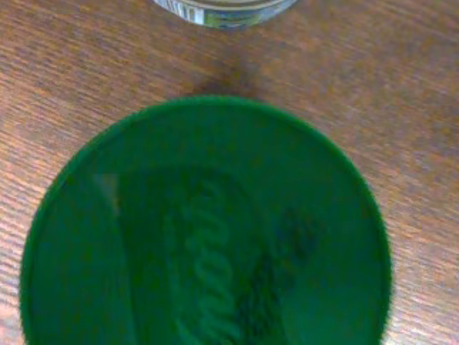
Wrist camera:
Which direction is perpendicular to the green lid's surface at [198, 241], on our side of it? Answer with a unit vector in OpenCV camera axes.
(0.04, 0.11, -0.99)

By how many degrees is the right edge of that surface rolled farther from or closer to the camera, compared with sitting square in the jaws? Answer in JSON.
{"direction": "farther", "degrees": 4}

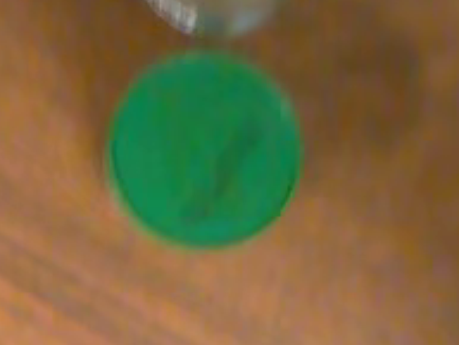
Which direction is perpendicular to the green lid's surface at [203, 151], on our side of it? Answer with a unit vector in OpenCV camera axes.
(0.15, 0.07, -0.99)

